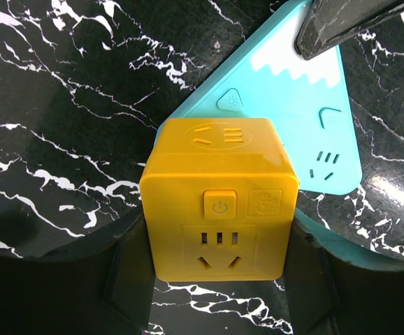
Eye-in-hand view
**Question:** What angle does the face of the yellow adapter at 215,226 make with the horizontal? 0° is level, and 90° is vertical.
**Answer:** 15 deg

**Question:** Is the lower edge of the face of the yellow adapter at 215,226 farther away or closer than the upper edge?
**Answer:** farther away

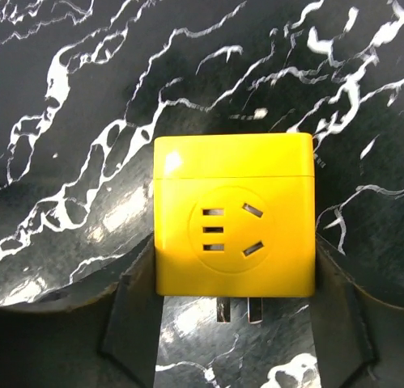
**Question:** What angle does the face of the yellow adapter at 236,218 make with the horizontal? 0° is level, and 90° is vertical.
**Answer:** 3 deg

